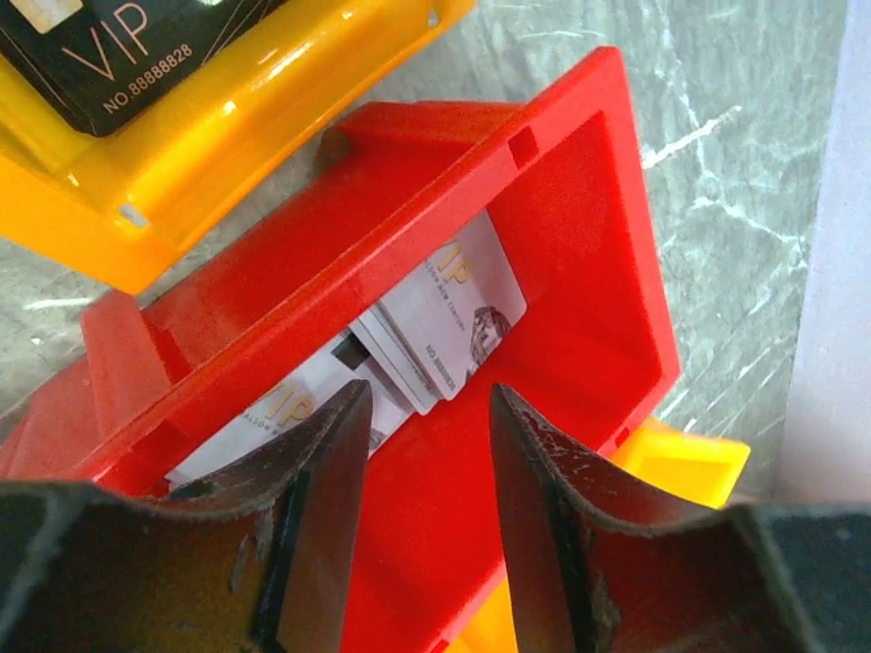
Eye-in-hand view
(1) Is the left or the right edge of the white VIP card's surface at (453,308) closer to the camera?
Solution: Left
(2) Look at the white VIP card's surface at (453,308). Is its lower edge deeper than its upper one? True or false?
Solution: True
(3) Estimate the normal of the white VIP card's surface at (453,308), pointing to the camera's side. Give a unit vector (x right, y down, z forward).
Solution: (0.63, 0.25, -0.74)
